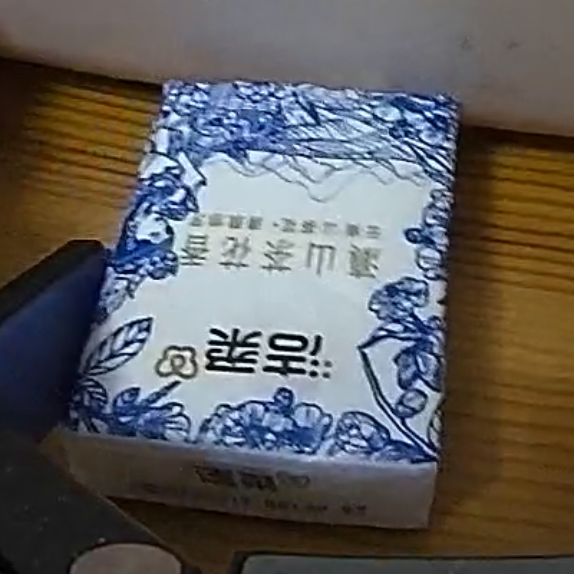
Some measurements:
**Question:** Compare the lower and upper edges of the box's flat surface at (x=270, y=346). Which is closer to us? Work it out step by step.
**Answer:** Normal (right, down, forward): x=-0.05, y=-0.54, z=-0.84
Result: Lower

